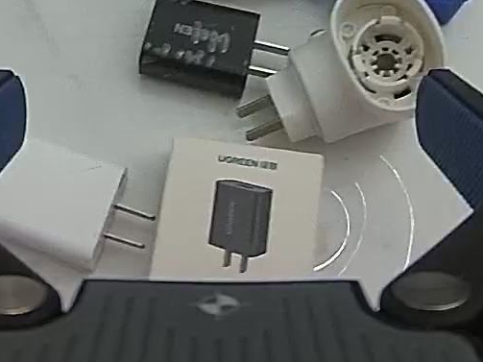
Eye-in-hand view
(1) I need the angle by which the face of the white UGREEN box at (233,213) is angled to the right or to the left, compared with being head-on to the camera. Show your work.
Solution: Normal (right, down, forward): (0.12, -0.27, -0.95)
Result: Right by 7 deg
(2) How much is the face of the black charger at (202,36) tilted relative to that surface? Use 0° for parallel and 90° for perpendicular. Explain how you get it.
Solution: Normal (right, down, forward): (0.11, -0.27, -0.96)
Other normal: (0.12, -0.27, -0.95)
Result: 1 deg
